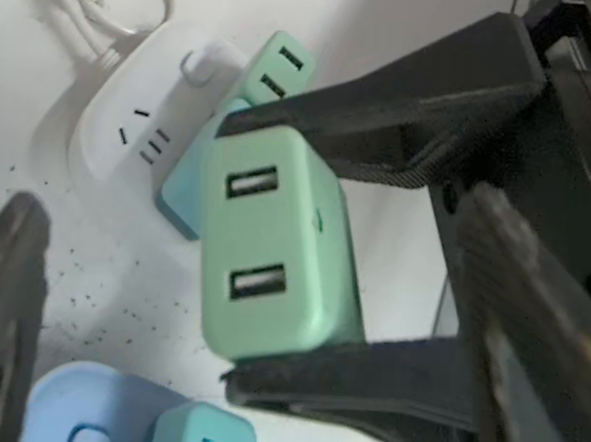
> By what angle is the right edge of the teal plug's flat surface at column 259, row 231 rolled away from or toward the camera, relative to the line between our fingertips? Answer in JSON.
{"direction": "toward", "degrees": 17}
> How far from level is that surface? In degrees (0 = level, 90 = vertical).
40 degrees.
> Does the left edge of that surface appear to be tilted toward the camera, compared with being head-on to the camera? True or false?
False.
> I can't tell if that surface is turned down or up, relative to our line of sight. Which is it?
Up.
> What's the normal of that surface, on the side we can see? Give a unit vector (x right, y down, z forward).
(-0.24, -0.23, -0.94)
